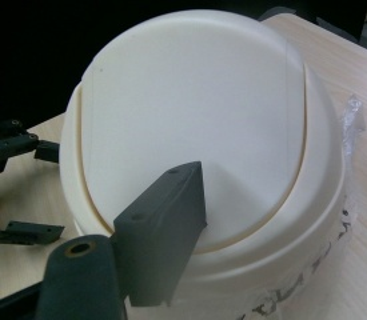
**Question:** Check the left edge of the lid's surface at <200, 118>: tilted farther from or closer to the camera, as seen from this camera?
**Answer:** farther from the camera

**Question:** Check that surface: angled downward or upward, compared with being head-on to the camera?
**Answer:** upward

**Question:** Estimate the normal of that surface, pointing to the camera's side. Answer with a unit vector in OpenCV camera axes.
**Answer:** (-0.24, -0.21, -0.95)

